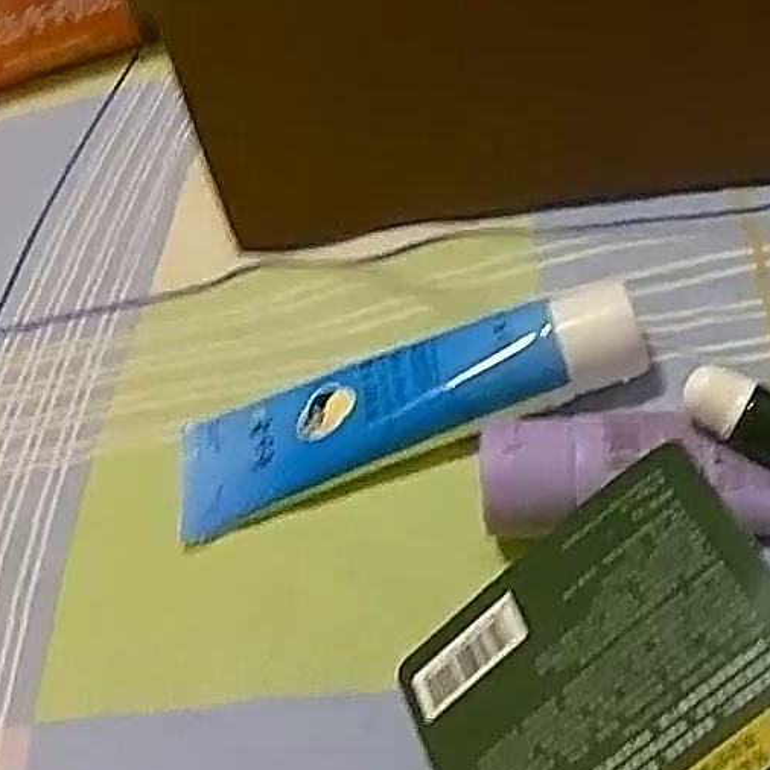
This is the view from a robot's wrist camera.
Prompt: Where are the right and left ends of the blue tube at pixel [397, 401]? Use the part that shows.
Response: [636, 317] and [163, 493]

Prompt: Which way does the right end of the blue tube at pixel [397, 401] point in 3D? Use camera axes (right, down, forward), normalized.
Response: [0.91, -0.33, -0.26]

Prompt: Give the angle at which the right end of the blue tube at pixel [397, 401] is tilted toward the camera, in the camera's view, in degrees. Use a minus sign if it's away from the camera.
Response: 16

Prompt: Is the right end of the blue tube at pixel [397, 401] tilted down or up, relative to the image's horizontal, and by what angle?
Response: 20° up

